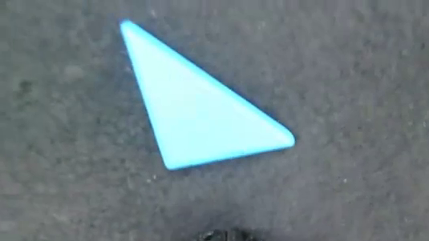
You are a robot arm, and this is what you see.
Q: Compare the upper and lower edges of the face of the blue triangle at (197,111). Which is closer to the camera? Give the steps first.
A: Normal (right, down, forward): x=0.04, y=0.21, z=-0.98
Result: upper
